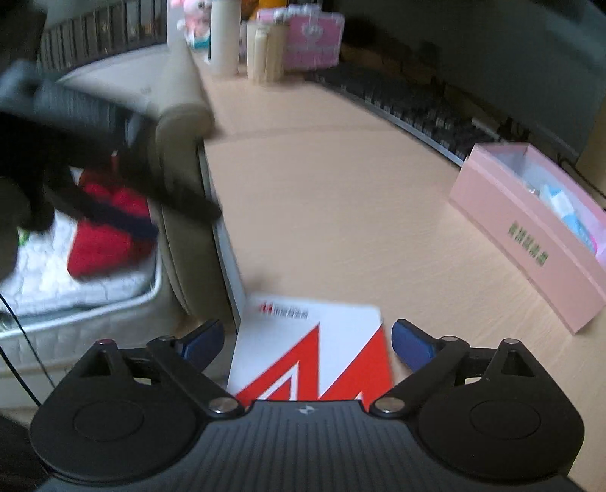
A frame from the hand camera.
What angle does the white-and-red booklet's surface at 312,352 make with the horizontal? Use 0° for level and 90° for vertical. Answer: 2 degrees
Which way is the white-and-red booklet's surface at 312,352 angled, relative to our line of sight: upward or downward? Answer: up
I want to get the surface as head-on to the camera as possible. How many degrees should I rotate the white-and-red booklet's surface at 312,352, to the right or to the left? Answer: turn it 6 degrees left
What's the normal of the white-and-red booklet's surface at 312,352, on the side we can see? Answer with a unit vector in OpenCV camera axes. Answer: (0.07, -0.70, -0.71)
